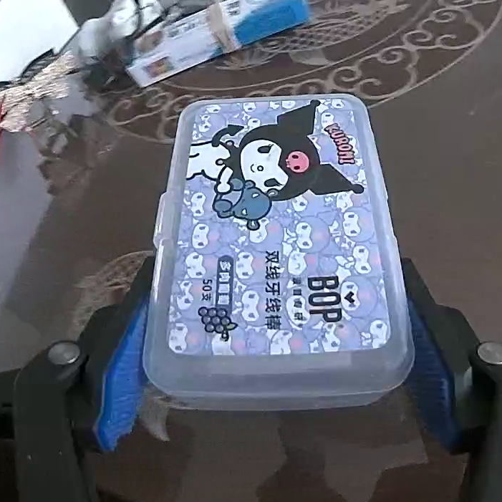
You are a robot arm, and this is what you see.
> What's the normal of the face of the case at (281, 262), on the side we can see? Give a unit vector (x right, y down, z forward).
[-0.11, -0.43, -0.90]
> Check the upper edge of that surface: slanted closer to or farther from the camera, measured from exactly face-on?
Farther.
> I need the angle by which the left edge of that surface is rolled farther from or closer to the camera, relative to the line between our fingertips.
Farther by 4 degrees.
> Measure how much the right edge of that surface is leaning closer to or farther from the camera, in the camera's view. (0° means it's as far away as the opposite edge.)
Closer by 3 degrees.
